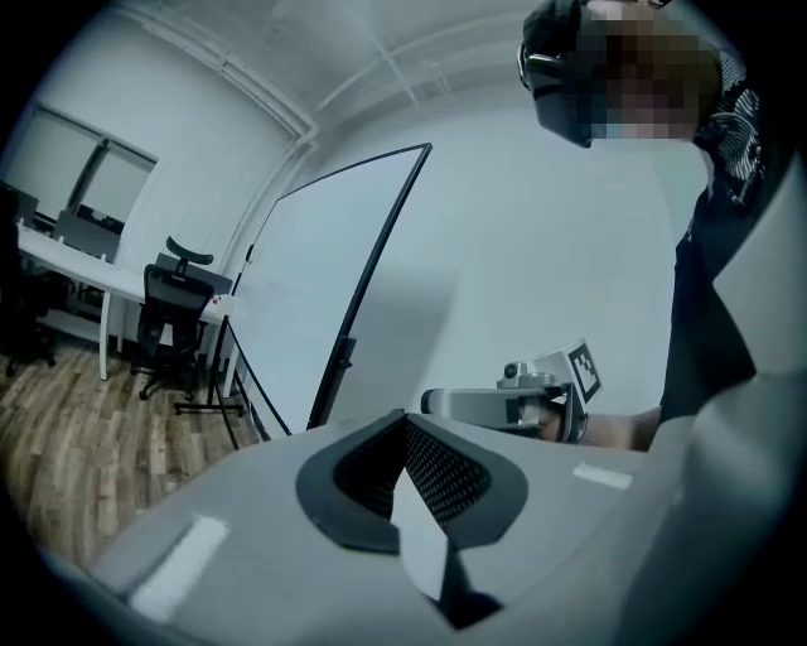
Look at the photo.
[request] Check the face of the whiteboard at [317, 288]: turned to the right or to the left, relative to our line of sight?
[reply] To the left
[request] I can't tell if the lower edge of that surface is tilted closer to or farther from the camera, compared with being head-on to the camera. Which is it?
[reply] Closer to the camera
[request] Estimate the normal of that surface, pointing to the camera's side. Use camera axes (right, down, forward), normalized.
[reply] x=-0.48, y=-0.22, z=-0.85
